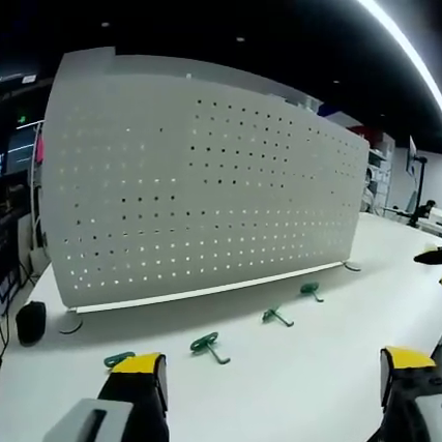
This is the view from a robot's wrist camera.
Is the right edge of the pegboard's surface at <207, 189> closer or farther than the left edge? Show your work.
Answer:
Normal (right, down, forward): (0.38, 0.23, -0.90)
Result: farther
